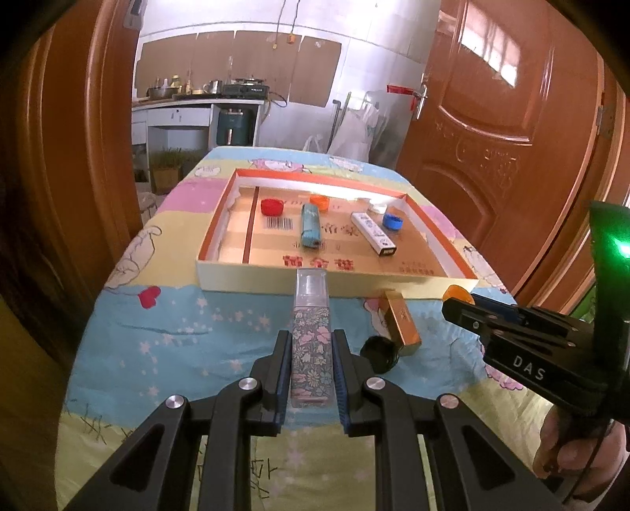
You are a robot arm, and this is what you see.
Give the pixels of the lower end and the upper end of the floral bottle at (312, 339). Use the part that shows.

(313, 411) and (310, 268)

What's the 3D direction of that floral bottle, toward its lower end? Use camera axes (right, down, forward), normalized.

[0.03, 0.67, -0.74]

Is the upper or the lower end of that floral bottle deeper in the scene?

the upper end

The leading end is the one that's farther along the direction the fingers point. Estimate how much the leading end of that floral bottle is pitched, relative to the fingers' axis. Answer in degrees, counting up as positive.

31

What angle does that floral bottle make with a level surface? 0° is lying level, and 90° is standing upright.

4 degrees

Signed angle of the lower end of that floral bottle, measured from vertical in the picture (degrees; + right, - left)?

1

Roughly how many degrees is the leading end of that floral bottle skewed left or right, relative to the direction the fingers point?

left by 1 degree

